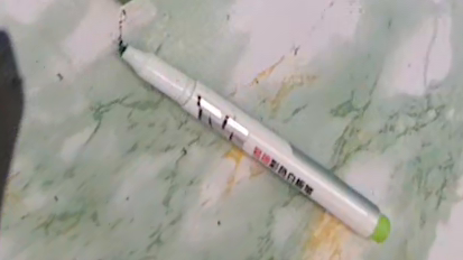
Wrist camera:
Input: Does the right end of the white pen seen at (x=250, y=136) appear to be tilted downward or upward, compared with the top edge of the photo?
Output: downward
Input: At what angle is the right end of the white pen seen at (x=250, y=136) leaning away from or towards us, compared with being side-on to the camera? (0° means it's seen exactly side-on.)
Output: 24° away from us
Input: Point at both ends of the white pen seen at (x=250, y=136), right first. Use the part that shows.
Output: (x=388, y=232) and (x=119, y=46)
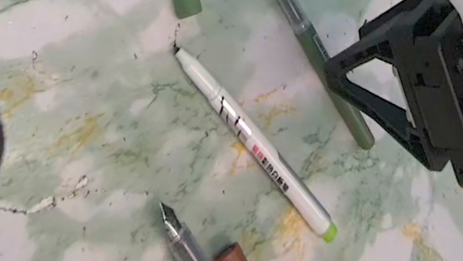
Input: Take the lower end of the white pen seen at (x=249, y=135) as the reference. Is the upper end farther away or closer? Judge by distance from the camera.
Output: closer
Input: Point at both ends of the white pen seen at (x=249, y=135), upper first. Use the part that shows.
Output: (x=175, y=46) and (x=334, y=237)
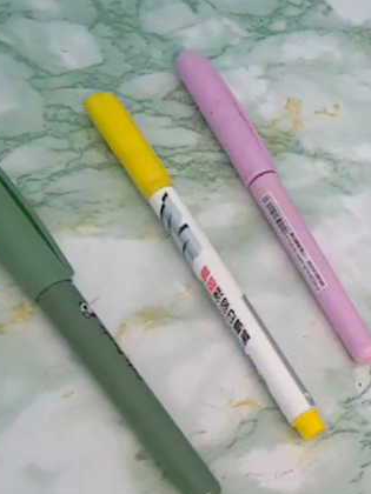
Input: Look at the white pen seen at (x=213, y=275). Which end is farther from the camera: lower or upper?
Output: the upper end
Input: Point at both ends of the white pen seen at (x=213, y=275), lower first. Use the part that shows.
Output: (x=316, y=435) and (x=96, y=93)
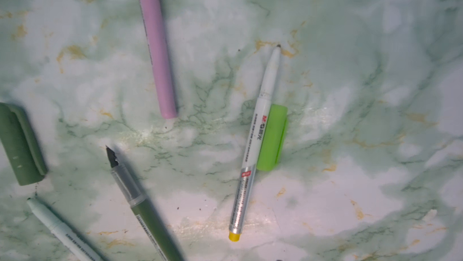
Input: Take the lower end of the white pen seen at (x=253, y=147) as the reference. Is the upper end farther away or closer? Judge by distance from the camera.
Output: closer
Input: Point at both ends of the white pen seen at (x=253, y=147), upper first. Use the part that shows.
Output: (x=276, y=44) and (x=232, y=241)
